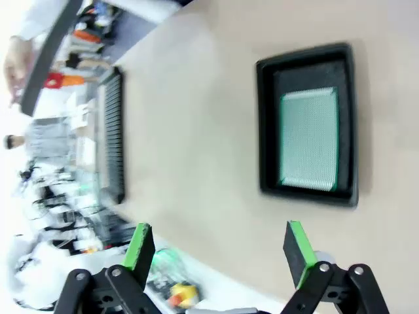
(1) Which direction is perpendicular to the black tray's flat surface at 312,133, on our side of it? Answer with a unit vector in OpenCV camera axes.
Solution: [-0.76, 0.05, -0.65]
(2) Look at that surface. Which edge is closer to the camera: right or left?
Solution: the right edge
